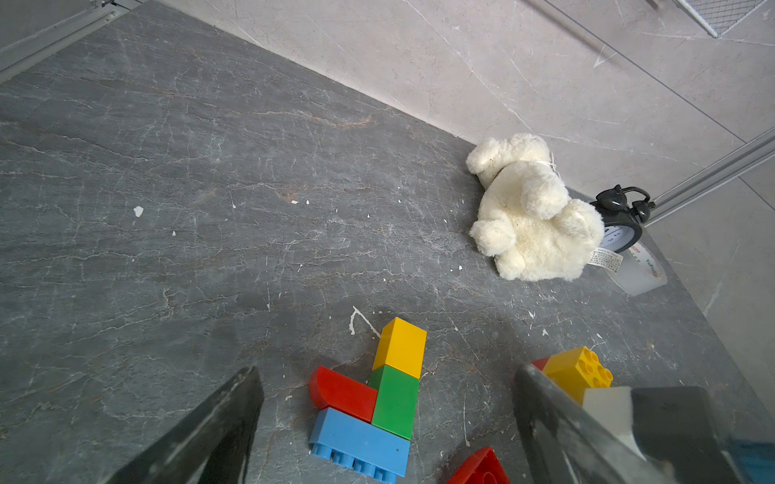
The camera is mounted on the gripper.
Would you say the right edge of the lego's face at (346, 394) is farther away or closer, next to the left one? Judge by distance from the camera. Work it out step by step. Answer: Normal (right, down, forward): x=0.40, y=-0.53, z=-0.75
Result: Farther away
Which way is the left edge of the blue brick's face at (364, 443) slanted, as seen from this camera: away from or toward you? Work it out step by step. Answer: Normal (right, down, forward): x=0.39, y=-0.51, z=-0.76
Result: Toward
